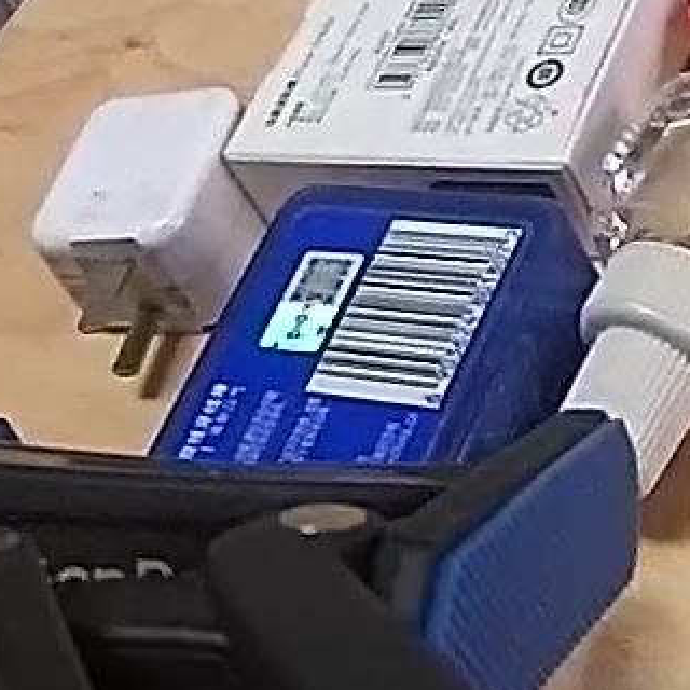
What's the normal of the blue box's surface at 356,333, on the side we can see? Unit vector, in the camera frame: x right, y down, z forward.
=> [-0.43, -0.62, -0.65]
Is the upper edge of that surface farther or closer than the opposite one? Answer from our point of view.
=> Farther
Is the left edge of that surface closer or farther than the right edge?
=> Farther
